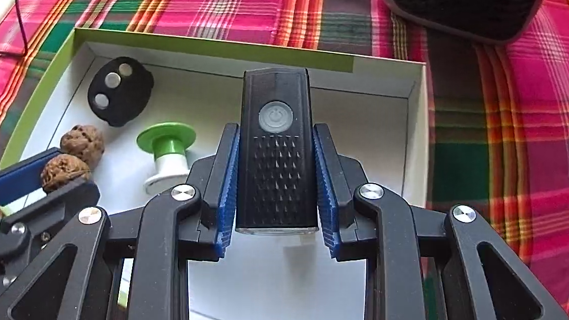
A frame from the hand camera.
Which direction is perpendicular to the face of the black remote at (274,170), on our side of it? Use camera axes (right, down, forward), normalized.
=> (-0.05, -0.29, -0.95)
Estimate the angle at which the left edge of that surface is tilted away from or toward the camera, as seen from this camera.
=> 5° away from the camera
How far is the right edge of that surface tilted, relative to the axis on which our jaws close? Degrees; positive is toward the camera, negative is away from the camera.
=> 5
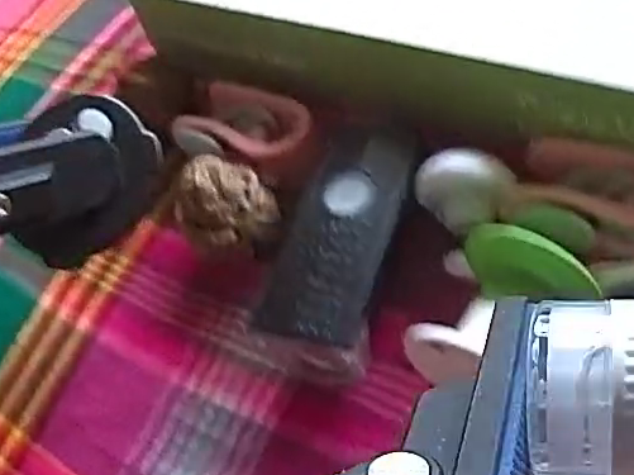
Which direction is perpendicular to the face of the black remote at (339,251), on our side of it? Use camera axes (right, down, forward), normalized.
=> (-0.31, -0.60, -0.74)
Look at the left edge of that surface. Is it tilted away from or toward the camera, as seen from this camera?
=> away from the camera
